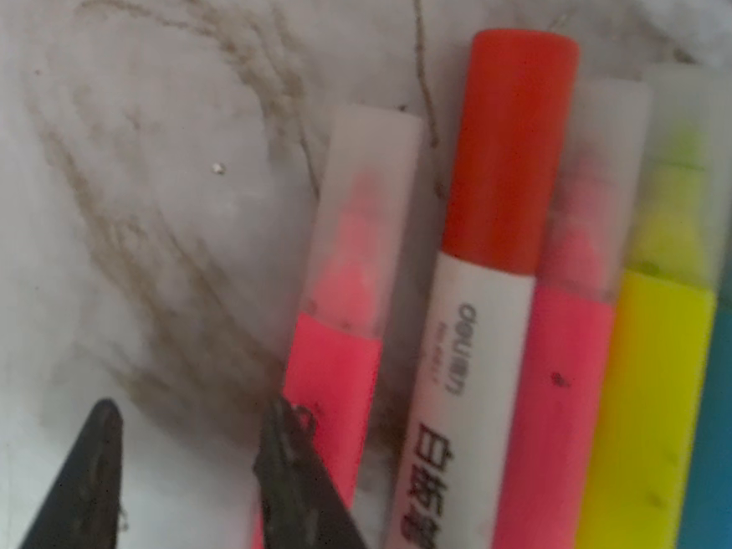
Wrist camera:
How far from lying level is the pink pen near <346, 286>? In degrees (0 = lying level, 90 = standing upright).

10 deg

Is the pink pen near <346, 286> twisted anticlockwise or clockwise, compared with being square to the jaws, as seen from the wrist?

clockwise

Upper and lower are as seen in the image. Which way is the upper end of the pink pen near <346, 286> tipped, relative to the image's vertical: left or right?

right

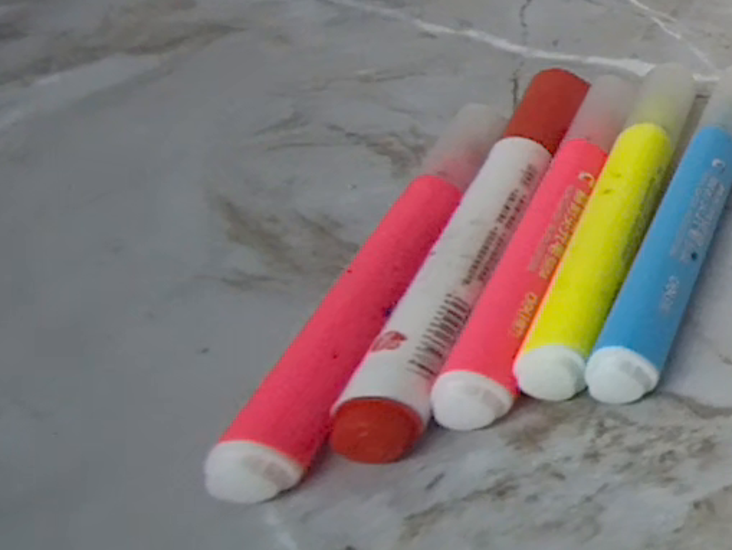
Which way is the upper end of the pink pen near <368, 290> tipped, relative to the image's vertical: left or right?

right

